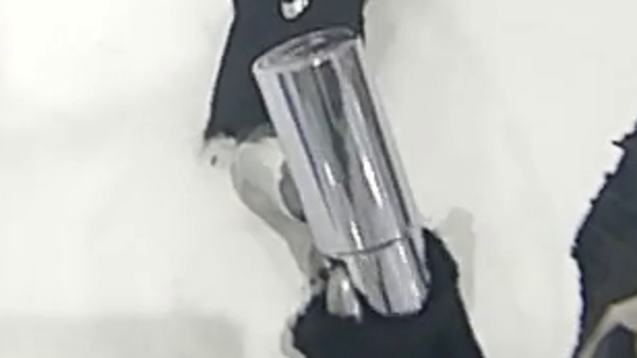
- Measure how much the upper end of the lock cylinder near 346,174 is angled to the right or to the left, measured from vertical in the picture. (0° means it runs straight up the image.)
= Left by 19°.
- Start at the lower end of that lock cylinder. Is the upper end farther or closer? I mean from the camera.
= Closer.
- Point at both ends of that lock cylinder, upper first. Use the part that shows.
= 298,36 and 396,319
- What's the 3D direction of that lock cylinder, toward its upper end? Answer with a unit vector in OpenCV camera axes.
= [-0.31, -0.94, -0.14]
